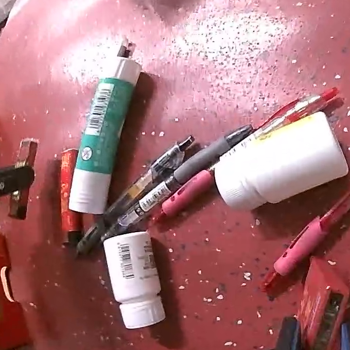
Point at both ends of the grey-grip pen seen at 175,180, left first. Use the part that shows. 104,243 and 251,125
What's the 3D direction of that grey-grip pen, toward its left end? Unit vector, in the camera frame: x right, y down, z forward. x=-0.72, y=0.56, z=0.40
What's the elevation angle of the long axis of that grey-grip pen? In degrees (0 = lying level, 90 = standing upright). 1°
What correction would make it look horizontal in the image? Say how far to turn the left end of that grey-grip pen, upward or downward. turn it upward by 39°
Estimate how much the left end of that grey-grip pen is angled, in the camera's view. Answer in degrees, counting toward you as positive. -26
